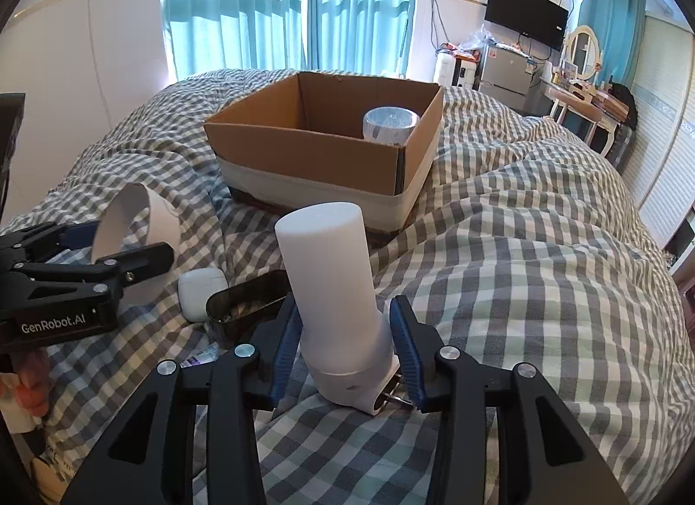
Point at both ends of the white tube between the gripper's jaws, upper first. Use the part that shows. column 313, row 205 and column 366, row 416
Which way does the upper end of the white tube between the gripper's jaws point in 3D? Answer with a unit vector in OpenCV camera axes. x=-0.20, y=-0.93, z=-0.31
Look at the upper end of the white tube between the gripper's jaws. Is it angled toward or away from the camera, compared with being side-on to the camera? toward
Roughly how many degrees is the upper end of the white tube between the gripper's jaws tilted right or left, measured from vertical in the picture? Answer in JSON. {"direction": "left", "degrees": 14}
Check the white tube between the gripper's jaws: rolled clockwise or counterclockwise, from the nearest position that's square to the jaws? counterclockwise
